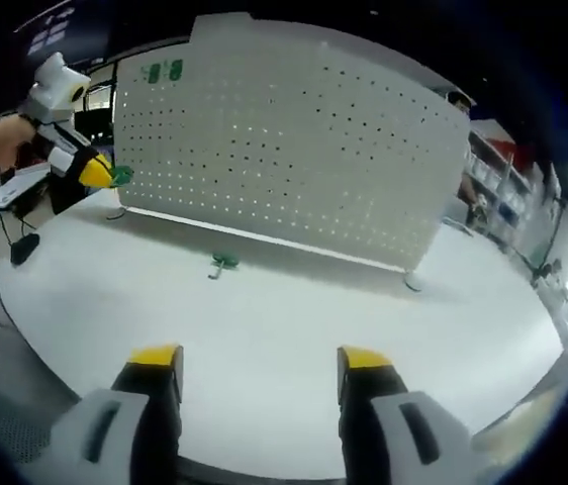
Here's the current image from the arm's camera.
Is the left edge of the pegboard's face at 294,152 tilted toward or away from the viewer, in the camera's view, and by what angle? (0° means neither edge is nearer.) away from the viewer by 3 deg
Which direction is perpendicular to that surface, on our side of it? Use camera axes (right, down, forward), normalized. x=-0.10, y=0.51, z=-0.86
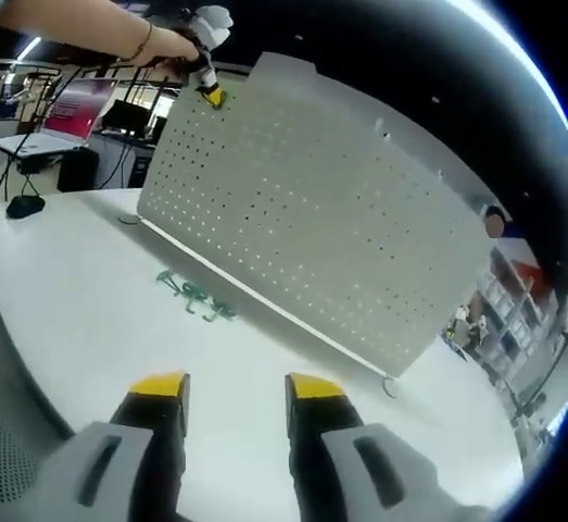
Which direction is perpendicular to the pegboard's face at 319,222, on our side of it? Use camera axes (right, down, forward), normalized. x=-0.21, y=0.24, z=-0.95
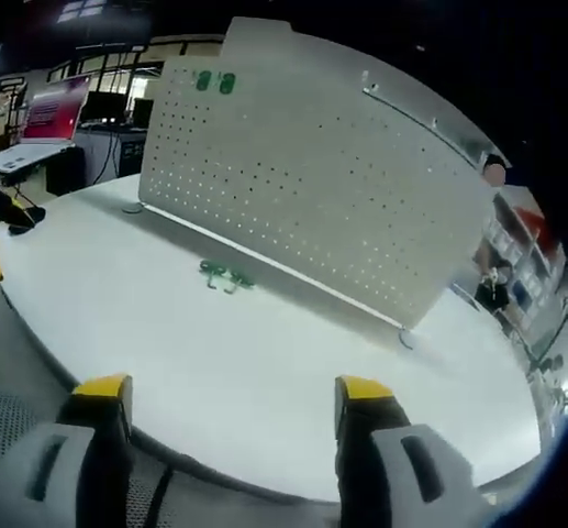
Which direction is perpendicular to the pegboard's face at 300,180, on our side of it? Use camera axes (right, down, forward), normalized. x=-0.20, y=0.44, z=-0.88
